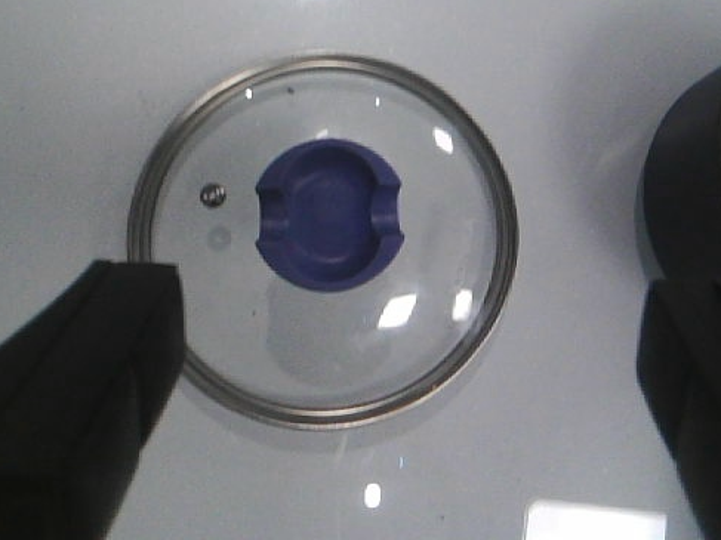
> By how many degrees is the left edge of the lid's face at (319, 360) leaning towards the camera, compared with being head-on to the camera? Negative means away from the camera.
0
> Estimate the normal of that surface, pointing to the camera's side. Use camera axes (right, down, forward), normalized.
x=0.05, y=-0.07, z=-1.00
